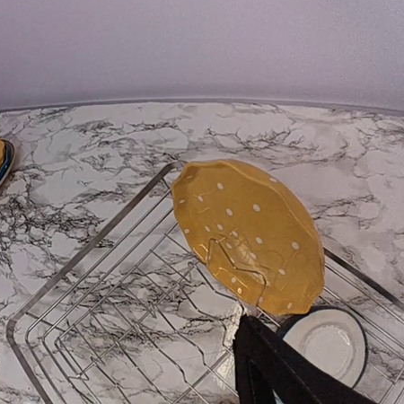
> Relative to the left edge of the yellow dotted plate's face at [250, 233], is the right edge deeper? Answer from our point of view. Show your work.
Normal (right, down, forward): (-0.67, 0.54, -0.51)
Result: no
